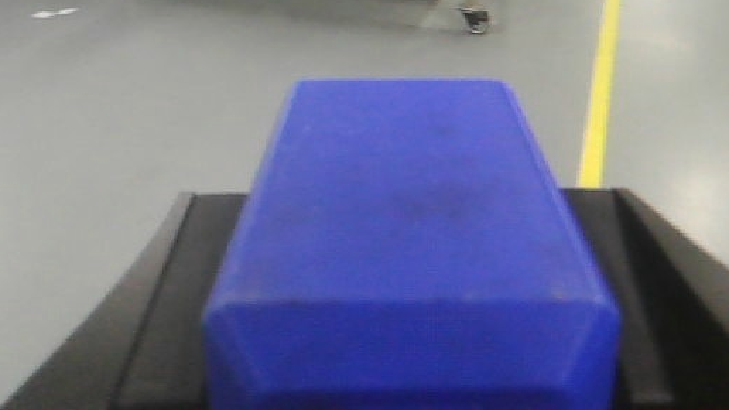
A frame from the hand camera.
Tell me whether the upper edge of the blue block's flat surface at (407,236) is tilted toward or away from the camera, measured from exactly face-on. Away.
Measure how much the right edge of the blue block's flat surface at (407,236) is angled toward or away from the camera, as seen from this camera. 2° toward.
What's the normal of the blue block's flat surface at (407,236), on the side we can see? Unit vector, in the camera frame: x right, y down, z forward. (-0.05, -0.82, -0.58)
